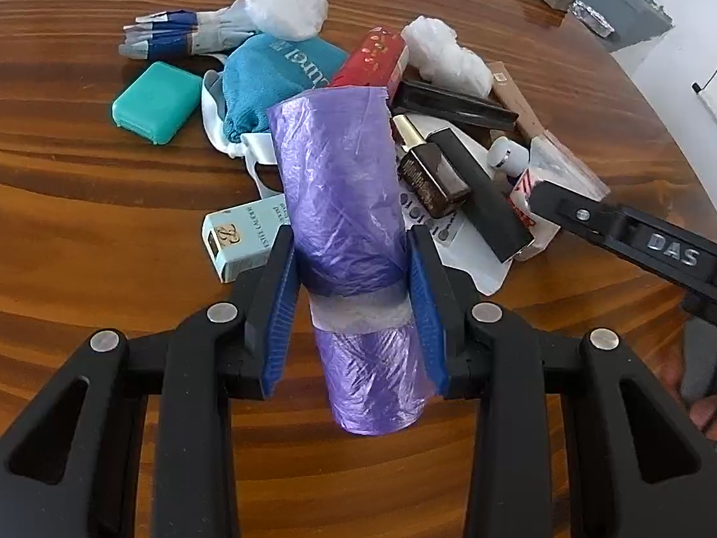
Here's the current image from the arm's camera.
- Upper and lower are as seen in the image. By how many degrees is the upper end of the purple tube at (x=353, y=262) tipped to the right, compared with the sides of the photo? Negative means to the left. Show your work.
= Ends: upper (x=327, y=87); lower (x=381, y=434)
Result: -9
